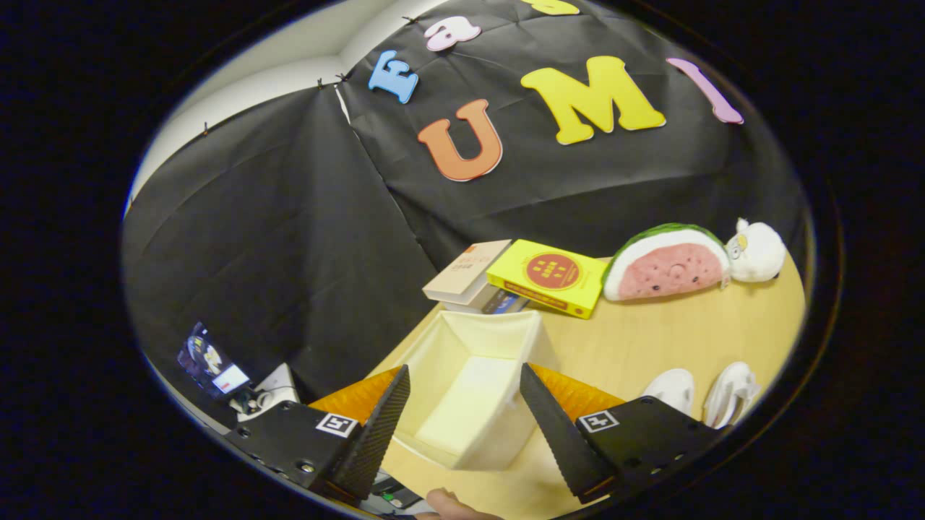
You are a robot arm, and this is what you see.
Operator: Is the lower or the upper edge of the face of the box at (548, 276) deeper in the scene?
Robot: Upper
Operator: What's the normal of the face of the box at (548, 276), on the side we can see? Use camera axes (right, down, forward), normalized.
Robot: (-0.21, -0.75, -0.63)
